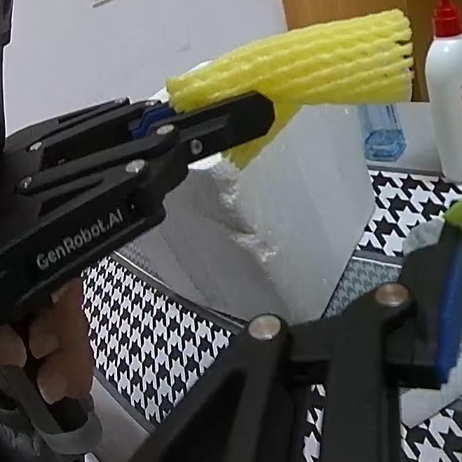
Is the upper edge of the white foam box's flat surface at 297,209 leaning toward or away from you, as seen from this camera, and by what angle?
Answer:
8° toward me
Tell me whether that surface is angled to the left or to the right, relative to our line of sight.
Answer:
to the right
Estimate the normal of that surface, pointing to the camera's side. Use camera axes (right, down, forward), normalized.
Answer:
x=0.71, y=0.12, z=-0.69
